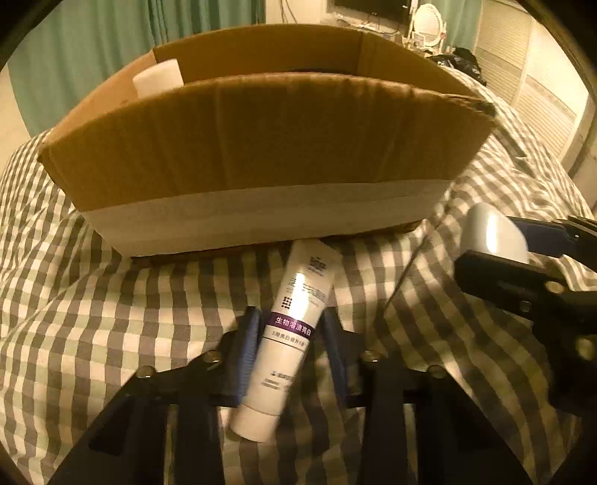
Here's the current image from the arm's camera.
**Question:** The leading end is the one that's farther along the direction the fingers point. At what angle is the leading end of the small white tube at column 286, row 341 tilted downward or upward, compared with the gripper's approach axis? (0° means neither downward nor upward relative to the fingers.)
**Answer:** 47 degrees up

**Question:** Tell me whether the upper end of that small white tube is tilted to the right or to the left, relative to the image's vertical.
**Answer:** right

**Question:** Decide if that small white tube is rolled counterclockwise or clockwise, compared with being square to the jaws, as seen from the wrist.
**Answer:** CW

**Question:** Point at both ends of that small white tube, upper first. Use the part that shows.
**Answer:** column 321, row 241 and column 248, row 439

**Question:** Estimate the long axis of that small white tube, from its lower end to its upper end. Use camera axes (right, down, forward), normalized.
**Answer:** [0.31, -0.80, 0.50]

